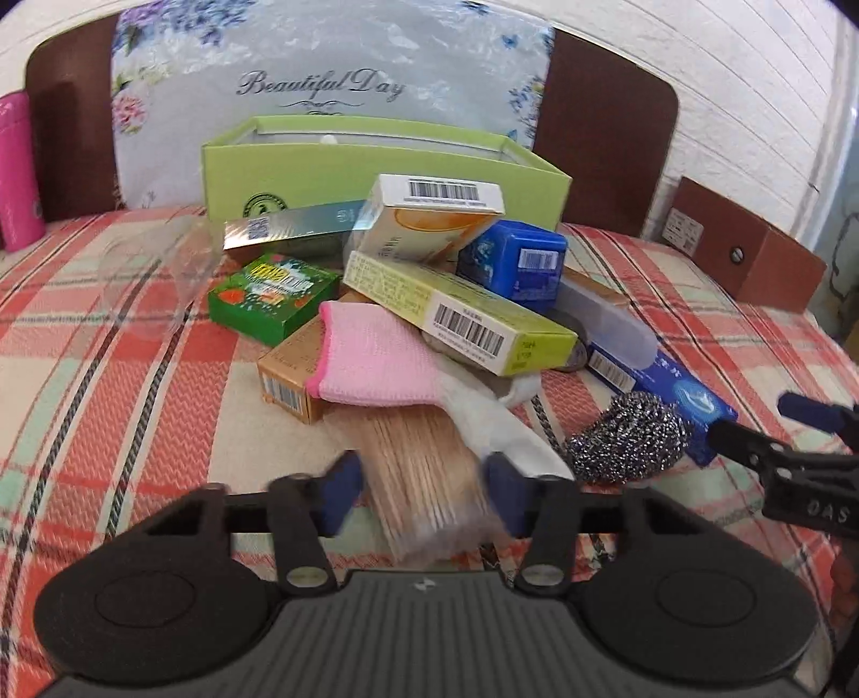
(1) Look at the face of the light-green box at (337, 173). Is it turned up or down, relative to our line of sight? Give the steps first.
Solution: Normal (right, down, forward): [0.15, 0.67, -0.73]
Result: down
